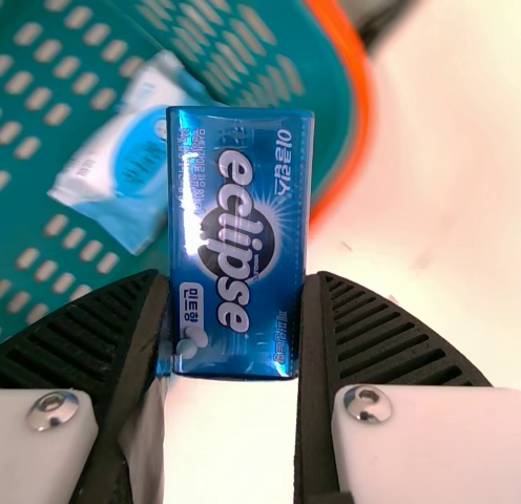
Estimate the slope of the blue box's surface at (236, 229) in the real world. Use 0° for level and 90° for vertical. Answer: 16 deg.
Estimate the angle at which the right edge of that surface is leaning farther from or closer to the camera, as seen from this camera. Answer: 4 deg closer to the camera.
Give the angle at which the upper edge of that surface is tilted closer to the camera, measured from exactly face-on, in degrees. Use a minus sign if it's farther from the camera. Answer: 8
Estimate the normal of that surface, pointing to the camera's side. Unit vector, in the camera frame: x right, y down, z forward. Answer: [-0.01, 0.19, -0.98]
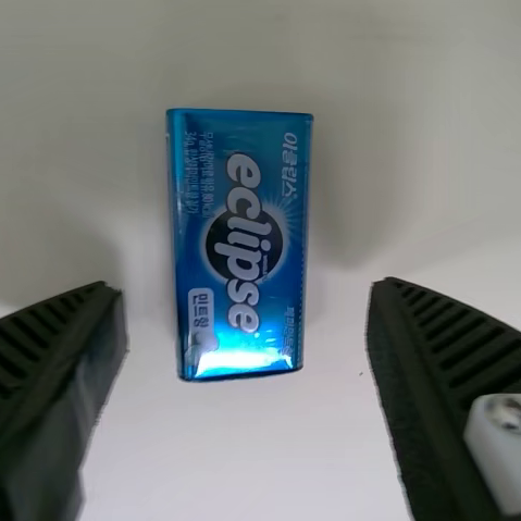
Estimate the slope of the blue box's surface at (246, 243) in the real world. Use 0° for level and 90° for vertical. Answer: 2 deg.
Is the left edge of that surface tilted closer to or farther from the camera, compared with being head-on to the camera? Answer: Closer to the camera.
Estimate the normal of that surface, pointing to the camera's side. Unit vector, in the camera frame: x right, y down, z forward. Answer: [0.18, 0.27, -0.95]
